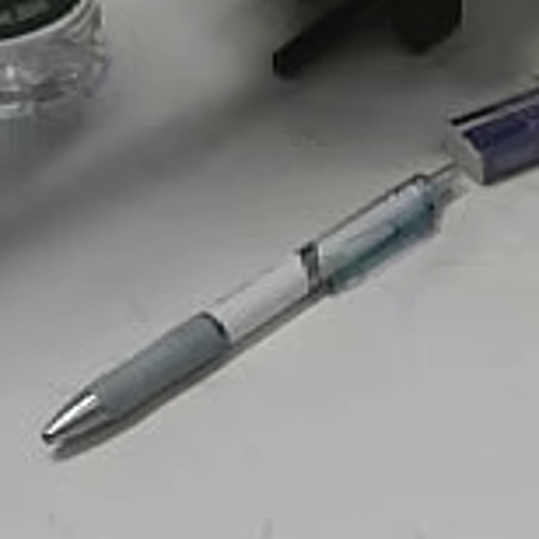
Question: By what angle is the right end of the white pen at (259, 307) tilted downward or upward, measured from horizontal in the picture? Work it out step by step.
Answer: Ends: right (463, 180); left (44, 440)
Result: 32° upward

